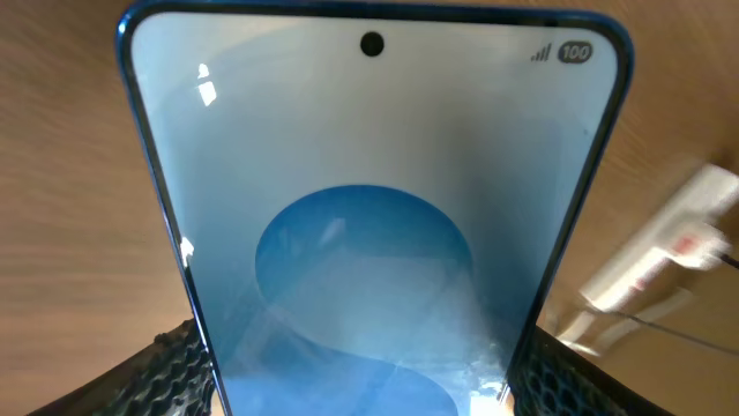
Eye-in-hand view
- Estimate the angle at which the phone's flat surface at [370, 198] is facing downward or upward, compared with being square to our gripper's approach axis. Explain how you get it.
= Normal (right, down, forward): [-0.03, 0.50, -0.87]
Fingers: [0.00, -0.44, 0.90]
Result: down by 4 degrees
